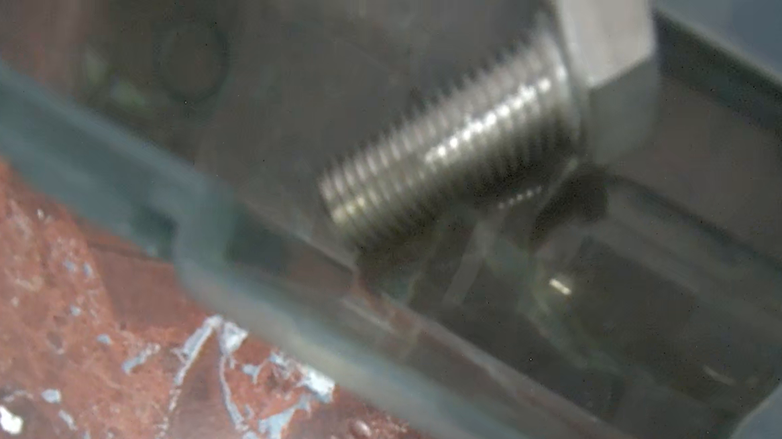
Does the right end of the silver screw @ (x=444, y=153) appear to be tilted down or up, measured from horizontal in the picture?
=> up
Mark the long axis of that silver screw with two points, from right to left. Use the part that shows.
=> (x=573, y=74) and (x=333, y=222)
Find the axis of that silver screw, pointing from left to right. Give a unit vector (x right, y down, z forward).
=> [0.87, -0.45, -0.20]
